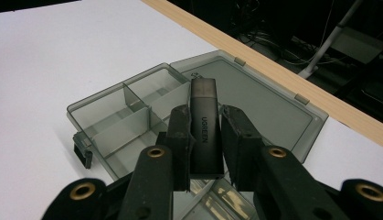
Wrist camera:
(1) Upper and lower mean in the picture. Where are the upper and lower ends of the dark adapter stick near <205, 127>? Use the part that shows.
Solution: <203, 78> and <208, 179>
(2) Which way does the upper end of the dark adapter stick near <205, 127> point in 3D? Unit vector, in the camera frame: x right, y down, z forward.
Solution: (-0.02, -0.93, 0.36)
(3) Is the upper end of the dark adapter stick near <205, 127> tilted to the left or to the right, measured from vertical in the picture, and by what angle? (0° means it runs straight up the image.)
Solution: Left by 3°
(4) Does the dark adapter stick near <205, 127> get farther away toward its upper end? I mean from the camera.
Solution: Yes
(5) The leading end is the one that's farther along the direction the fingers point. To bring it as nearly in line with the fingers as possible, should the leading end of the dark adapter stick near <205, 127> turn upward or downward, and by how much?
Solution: Turn it down by 51°
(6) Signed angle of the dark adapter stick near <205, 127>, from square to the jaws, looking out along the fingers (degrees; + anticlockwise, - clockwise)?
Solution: 2
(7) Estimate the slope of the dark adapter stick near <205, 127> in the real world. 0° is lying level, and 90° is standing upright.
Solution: 20°
